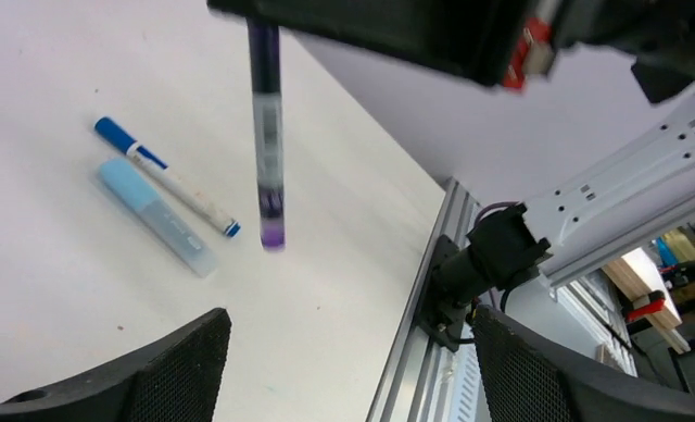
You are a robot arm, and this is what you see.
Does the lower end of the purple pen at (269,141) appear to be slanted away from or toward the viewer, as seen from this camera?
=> away
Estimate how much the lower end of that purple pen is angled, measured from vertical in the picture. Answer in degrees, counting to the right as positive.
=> 3
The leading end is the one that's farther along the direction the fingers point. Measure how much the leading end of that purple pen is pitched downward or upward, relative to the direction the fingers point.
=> 75 deg up
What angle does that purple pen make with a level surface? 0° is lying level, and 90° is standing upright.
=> 53 deg
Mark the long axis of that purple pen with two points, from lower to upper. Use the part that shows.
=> (274,248) and (263,20)
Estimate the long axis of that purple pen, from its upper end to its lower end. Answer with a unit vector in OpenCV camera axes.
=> x=-0.06, y=0.87, z=0.48
